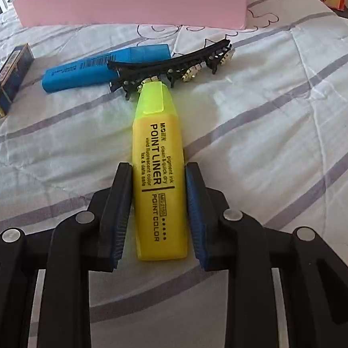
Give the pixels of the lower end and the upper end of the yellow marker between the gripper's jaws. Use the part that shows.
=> x=165, y=259 and x=152, y=81
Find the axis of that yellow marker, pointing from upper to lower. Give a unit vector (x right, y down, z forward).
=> x=0.10, y=0.93, z=-0.36
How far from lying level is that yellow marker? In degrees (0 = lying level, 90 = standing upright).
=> 7 degrees
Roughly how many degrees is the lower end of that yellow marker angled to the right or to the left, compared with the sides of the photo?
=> Right by 4 degrees
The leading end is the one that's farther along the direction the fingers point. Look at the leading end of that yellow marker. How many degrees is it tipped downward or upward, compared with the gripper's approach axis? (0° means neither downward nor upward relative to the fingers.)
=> Up by 38 degrees
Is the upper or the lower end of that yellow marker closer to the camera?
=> Lower
